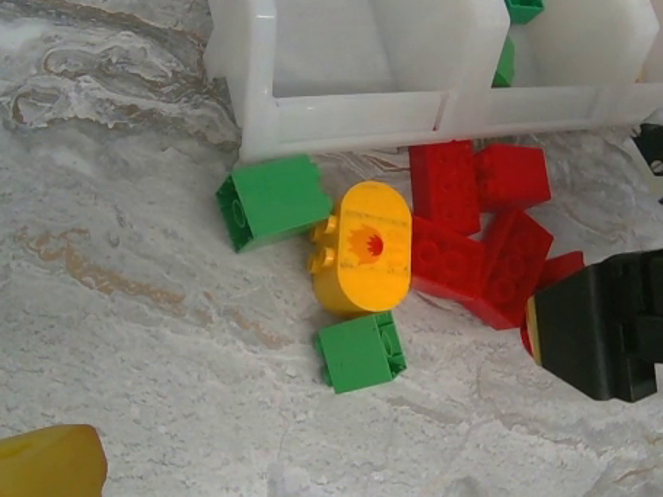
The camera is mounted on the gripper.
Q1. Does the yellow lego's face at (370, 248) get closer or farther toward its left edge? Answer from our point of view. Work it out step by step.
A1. Normal (right, down, forward): x=0.35, y=-0.23, z=-0.91
Result: closer

